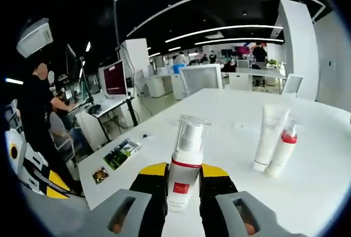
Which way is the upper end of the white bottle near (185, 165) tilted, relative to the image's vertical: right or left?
Right.
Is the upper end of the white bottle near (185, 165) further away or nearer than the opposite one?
Nearer.
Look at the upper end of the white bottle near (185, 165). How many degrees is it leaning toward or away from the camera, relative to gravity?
19 deg away.
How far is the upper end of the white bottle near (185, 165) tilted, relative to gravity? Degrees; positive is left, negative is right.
-23
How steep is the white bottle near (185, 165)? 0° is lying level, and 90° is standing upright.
61 deg.
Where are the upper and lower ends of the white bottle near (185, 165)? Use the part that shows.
(195, 117) and (174, 211)
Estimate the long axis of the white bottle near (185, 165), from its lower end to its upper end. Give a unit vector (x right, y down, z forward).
(0.18, -0.98, -0.10)
